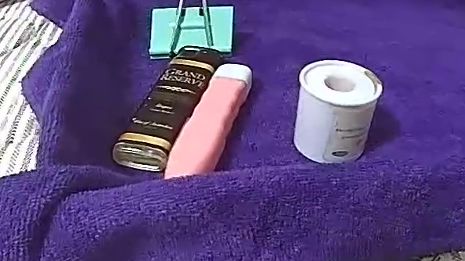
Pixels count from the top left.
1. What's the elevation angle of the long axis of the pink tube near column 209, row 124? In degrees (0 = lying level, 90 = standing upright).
0°
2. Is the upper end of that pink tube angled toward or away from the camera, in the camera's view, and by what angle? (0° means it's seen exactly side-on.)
away from the camera by 49°
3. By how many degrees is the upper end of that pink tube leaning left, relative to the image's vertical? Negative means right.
-28
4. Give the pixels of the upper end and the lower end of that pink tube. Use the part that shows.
column 242, row 64 and column 179, row 185
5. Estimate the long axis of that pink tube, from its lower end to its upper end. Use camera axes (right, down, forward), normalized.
x=0.27, y=-0.61, z=0.74
